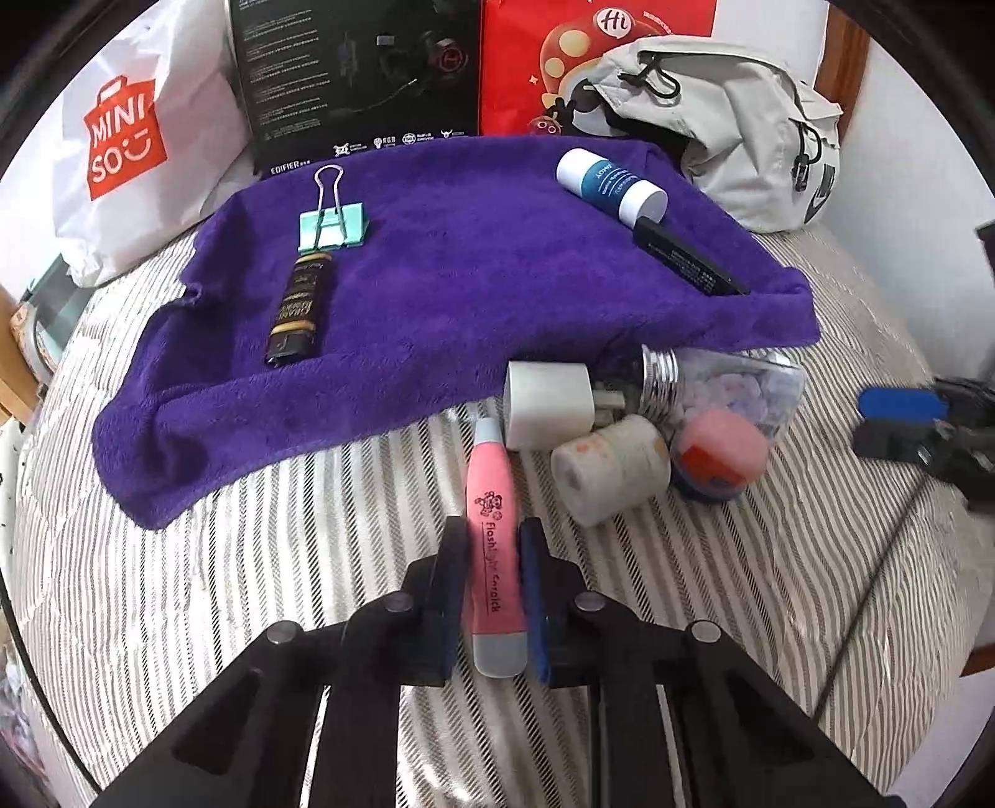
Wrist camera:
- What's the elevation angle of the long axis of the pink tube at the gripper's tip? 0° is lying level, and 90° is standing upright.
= 0°
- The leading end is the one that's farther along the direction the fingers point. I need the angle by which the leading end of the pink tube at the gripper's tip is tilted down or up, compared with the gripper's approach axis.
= 46° up
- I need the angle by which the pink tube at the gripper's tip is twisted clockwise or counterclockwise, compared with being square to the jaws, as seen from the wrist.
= 4° counterclockwise
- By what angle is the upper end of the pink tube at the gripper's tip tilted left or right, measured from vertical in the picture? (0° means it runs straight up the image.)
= 3° left
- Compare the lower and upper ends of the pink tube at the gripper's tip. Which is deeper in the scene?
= The upper end
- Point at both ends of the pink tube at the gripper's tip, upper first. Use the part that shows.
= (486, 418) and (501, 678)
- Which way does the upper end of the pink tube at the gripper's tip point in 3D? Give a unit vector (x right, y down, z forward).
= (-0.06, -0.84, 0.54)
